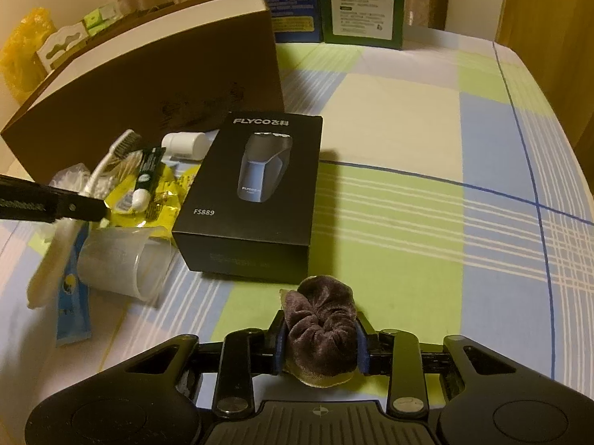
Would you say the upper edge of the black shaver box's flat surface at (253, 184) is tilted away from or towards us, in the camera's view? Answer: away from us
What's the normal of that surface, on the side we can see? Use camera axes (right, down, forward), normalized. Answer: [0.04, -0.61, -0.79]
